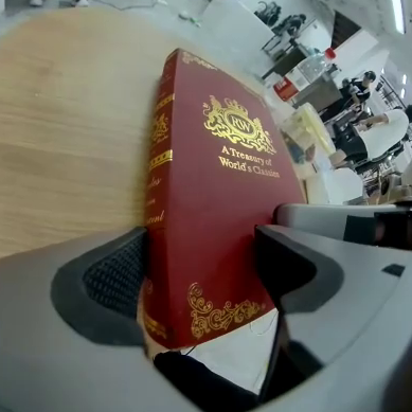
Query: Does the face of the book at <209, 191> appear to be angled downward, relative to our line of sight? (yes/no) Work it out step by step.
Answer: Normal (right, down, forward): x=0.54, y=-0.23, z=-0.81
Result: no
